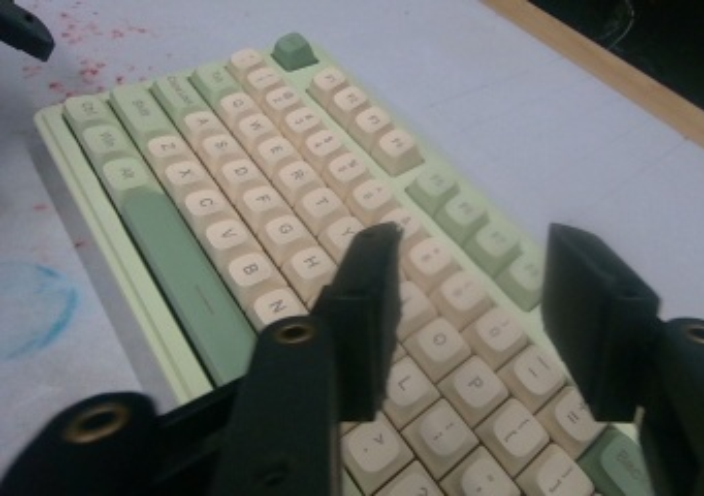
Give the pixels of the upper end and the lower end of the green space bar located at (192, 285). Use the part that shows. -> (134, 192) and (246, 372)
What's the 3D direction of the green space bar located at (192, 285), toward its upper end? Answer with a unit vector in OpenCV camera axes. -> x=-0.56, y=-0.66, z=0.50
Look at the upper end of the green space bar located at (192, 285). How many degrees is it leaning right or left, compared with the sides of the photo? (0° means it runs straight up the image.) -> left by 32°
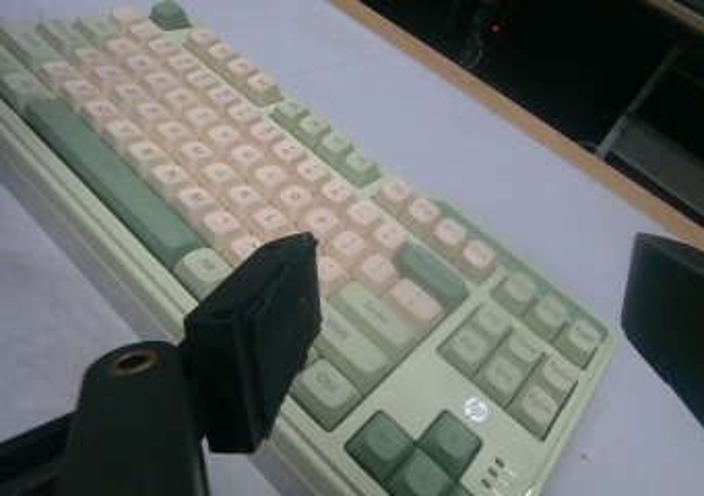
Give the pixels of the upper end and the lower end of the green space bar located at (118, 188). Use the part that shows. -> (36, 101) and (184, 260)
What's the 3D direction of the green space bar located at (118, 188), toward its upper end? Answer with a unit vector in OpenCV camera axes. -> x=-0.68, y=-0.63, z=0.38
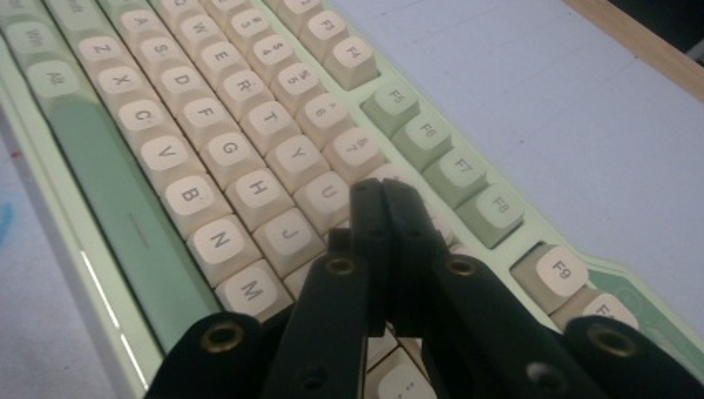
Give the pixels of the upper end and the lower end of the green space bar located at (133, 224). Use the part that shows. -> (68, 100) and (191, 335)
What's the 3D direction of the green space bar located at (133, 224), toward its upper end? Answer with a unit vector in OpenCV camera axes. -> x=-0.59, y=-0.74, z=0.31
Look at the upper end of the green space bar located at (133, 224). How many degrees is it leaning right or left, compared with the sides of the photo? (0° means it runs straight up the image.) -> left by 28°
